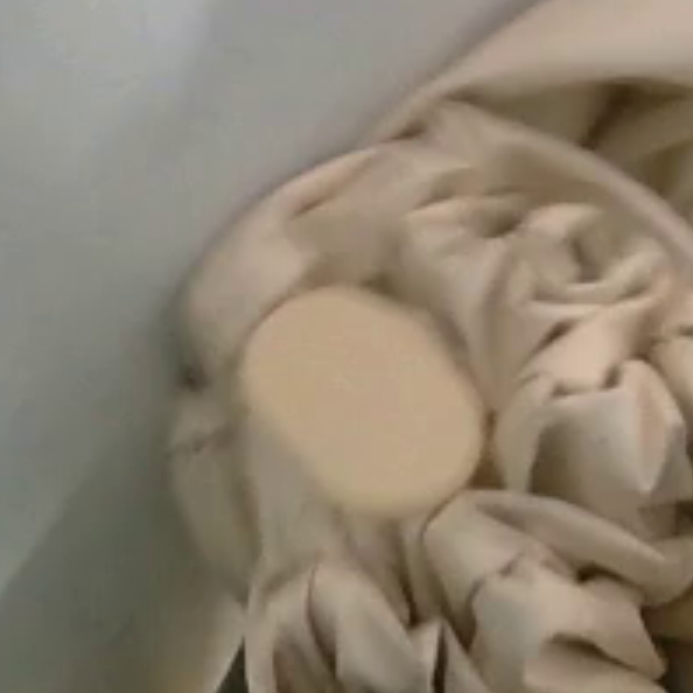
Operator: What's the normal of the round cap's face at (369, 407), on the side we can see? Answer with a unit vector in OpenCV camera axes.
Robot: (0.15, -0.33, -0.93)
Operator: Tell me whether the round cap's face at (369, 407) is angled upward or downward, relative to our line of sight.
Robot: up
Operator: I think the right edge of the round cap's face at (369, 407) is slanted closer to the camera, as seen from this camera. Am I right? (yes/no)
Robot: no
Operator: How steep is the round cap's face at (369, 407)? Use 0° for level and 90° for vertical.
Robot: 70°
